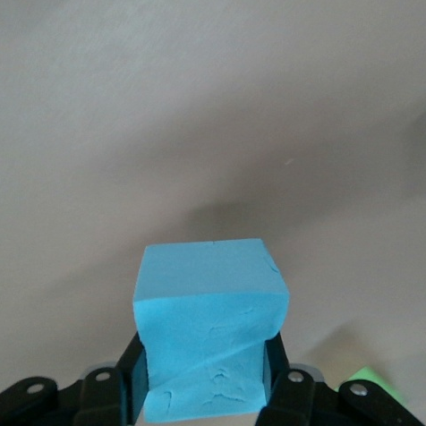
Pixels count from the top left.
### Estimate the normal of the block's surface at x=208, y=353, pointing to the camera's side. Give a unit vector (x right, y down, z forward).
[0.06, 0.27, -0.96]

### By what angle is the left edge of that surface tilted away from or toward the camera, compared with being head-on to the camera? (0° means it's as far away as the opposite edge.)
4 degrees toward.

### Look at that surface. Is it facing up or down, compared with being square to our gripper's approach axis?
Down.

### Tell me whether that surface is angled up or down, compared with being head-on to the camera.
Down.

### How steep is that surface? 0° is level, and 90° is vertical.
5 degrees.

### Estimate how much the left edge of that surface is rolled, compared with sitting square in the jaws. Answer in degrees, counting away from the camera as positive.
-6

